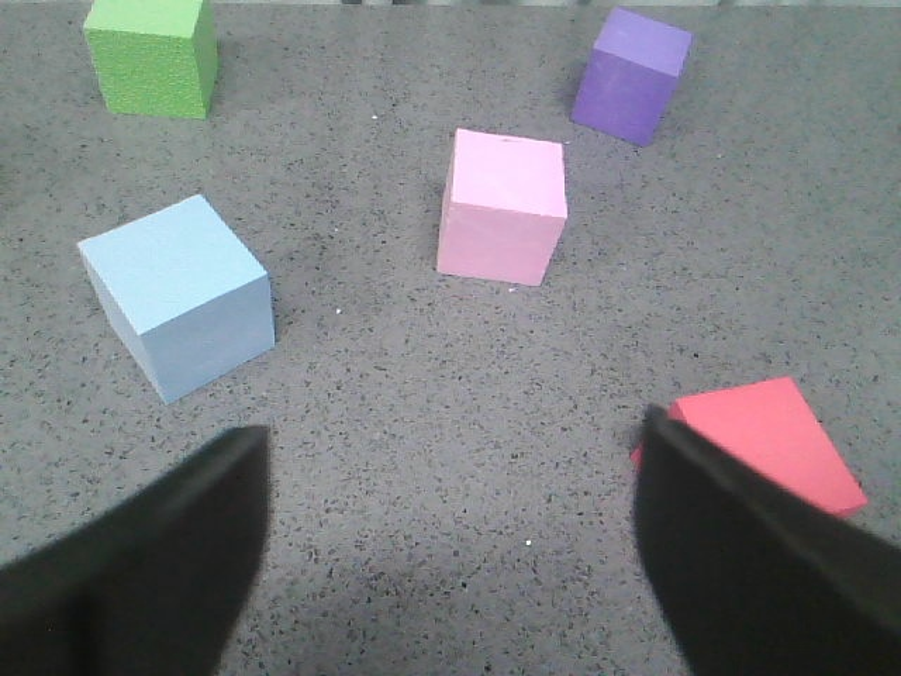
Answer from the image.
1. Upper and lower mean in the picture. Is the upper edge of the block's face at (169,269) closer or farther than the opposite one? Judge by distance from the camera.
Farther
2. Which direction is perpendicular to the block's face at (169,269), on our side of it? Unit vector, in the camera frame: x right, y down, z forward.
x=0.14, y=-0.56, z=-0.82
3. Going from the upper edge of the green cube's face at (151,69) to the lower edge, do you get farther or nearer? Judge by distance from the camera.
Farther
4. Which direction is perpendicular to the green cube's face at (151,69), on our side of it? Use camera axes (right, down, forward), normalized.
x=0.08, y=0.83, z=-0.55
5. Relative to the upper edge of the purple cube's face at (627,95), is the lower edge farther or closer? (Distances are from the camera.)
Farther
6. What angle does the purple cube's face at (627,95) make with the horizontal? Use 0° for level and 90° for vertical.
90°
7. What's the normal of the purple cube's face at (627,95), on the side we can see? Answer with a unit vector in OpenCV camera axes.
x=-0.38, y=0.74, z=-0.56
